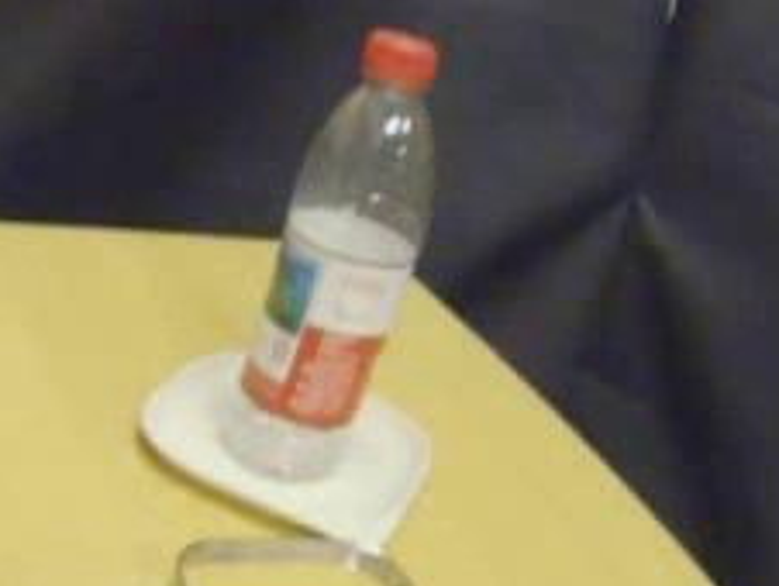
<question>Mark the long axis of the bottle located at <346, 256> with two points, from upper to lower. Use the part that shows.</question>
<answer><402, 32> and <266, 476></answer>
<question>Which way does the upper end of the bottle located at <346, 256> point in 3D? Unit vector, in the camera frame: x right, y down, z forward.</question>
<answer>x=0.30, y=-0.93, z=-0.19</answer>
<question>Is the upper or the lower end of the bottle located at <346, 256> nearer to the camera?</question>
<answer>Upper</answer>
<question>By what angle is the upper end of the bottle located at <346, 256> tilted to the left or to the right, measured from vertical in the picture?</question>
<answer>Right by 17°</answer>
